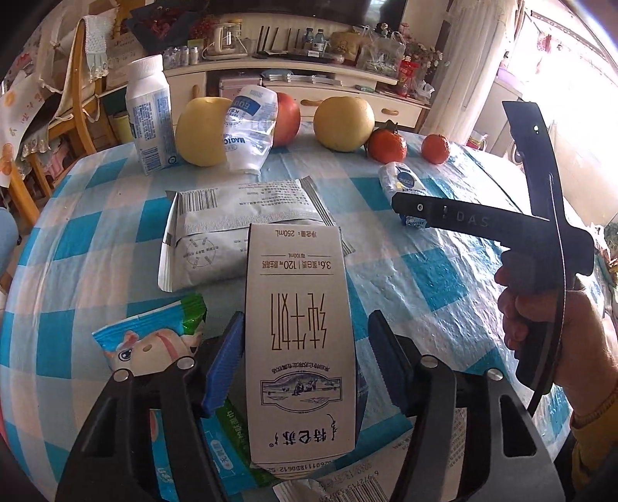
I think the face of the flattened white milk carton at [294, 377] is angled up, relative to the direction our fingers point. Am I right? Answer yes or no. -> yes
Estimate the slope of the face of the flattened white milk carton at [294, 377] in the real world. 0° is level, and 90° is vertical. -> 11°
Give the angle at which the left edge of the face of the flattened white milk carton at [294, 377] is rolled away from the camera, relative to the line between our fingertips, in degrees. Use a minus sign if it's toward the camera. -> -6
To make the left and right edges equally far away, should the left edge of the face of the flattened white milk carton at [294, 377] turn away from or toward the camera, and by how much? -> turn it 3° away from the camera
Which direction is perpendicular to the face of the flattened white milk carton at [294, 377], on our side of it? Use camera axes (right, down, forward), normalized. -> x=0.11, y=-0.46, z=-0.88
